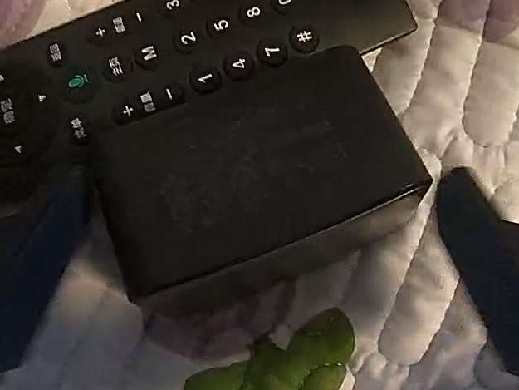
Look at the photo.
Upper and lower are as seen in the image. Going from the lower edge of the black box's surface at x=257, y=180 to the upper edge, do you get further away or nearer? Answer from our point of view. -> further away
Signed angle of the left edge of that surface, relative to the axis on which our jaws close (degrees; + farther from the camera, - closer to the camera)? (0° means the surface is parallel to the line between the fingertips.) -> 2
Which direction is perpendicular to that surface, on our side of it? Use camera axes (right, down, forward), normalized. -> [-0.03, -0.25, -0.97]
